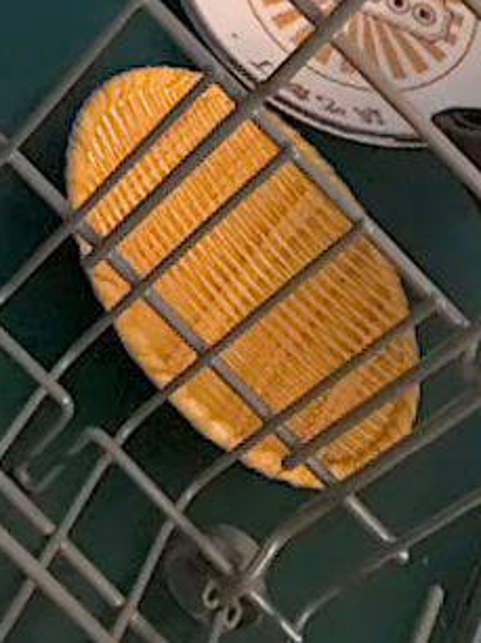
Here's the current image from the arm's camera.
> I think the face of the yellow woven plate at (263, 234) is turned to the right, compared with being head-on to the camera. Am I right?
yes
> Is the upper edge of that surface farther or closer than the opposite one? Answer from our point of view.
farther
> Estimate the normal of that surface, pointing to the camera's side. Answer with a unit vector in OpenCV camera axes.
[0.62, -0.39, -0.68]
